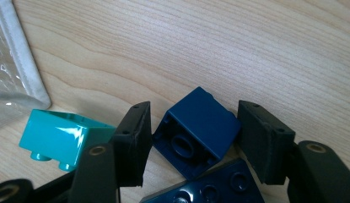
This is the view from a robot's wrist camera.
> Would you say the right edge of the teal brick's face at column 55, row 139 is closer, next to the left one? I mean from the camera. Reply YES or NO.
YES
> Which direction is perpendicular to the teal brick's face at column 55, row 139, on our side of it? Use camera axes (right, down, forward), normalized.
(-0.10, -0.13, -0.99)
